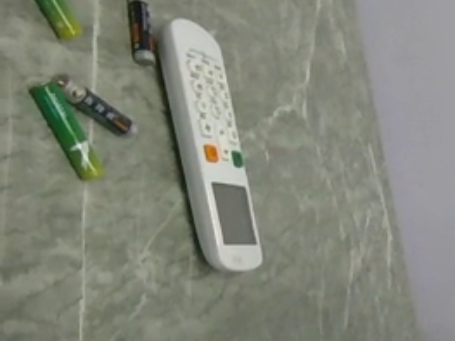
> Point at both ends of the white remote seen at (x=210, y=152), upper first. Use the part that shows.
(x=179, y=19) and (x=237, y=272)
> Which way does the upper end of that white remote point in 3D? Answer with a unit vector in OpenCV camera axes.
x=-0.16, y=-0.98, z=0.14
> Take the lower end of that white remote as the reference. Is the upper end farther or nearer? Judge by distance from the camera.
farther
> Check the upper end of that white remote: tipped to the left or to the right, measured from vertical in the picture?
left
